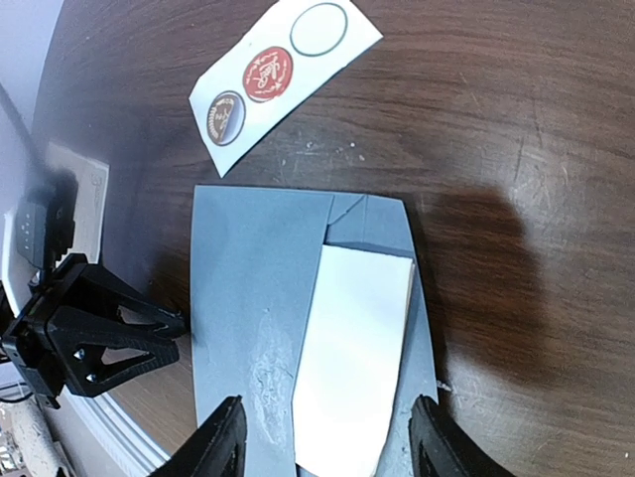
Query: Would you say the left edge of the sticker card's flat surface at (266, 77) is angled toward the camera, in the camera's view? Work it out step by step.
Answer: Normal (right, down, forward): (-0.49, 0.06, -0.87)
Result: no
